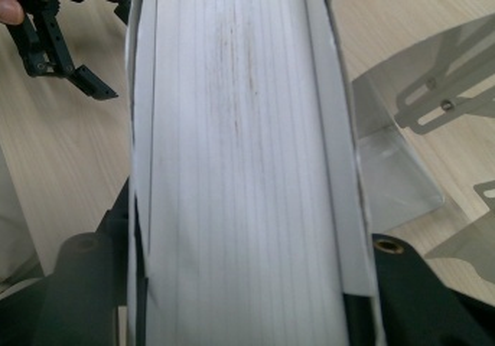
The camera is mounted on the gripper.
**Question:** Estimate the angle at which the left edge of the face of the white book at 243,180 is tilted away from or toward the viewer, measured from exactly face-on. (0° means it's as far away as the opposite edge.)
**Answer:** 7° toward

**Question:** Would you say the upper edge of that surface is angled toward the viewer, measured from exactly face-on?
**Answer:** No

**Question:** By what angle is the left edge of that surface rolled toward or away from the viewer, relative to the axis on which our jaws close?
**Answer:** 4° away

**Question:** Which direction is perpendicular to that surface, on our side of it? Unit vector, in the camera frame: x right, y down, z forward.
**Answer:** (0.13, -0.23, -0.97)

